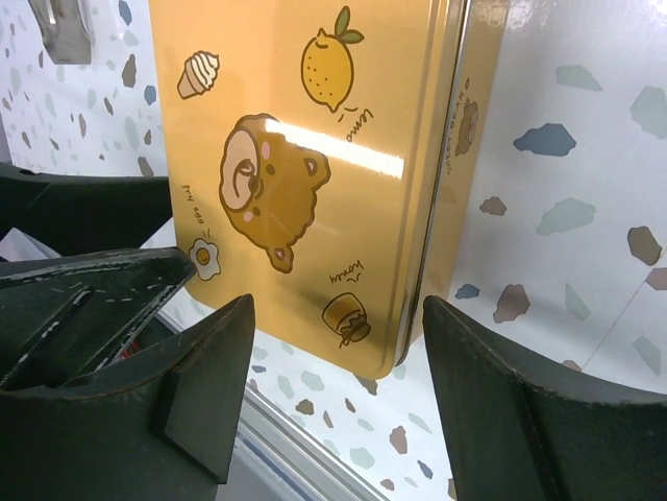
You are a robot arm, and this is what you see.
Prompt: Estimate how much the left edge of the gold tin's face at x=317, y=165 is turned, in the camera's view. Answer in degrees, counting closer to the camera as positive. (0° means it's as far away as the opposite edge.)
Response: -36

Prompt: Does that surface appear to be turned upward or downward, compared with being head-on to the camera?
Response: Downward.

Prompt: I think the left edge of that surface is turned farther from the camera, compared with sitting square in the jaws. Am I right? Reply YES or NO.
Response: YES

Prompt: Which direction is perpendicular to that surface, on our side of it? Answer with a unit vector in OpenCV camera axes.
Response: x=-0.55, y=0.33, z=-0.77

